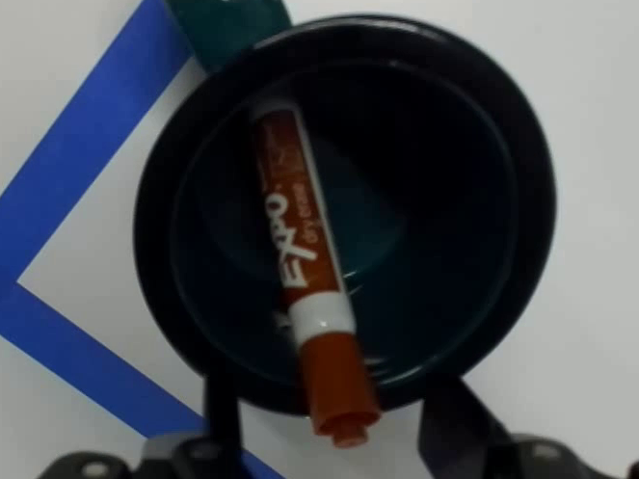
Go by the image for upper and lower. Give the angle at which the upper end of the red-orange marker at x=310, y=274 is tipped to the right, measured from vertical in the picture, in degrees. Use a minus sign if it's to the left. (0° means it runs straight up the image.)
-14
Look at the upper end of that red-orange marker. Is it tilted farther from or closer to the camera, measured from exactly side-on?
farther
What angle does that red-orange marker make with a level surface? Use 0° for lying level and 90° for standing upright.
47 degrees
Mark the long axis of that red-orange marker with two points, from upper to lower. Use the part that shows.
x=268, y=98 and x=352, y=446
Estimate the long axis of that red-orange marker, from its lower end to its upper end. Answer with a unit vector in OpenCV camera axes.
[-0.22, -0.83, 0.52]
